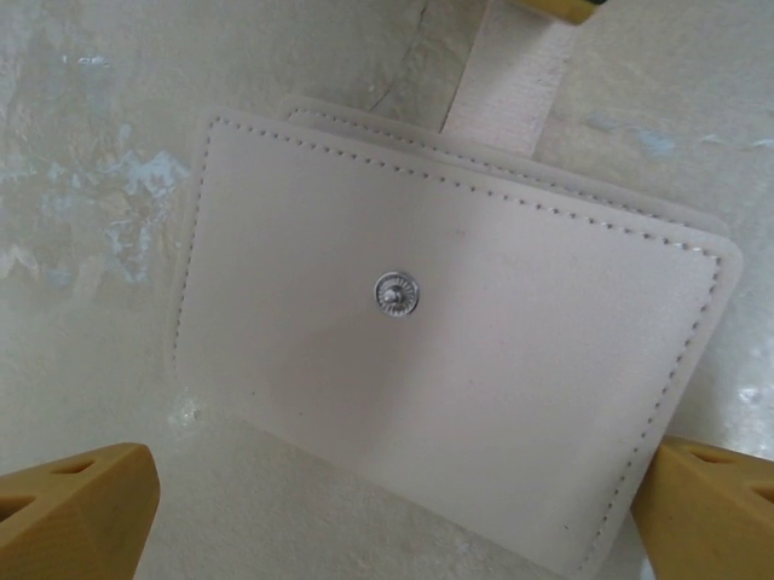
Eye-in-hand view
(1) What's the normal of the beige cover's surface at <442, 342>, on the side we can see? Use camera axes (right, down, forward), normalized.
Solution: x=-0.30, y=0.18, z=-0.94
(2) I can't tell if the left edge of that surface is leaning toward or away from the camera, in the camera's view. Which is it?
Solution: away
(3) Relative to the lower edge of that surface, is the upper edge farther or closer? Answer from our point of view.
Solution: closer
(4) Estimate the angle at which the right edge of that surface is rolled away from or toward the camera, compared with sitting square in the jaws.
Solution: 18° toward
